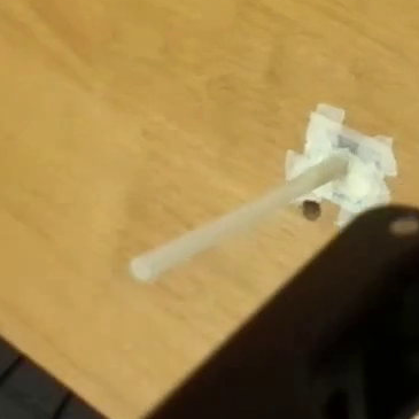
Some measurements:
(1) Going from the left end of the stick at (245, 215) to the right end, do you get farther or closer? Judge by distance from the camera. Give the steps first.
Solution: Ends: right (349, 159); left (132, 276)
Axis, left to right (right, down, forward): (0.66, -0.33, 0.68)
Result: Farther.
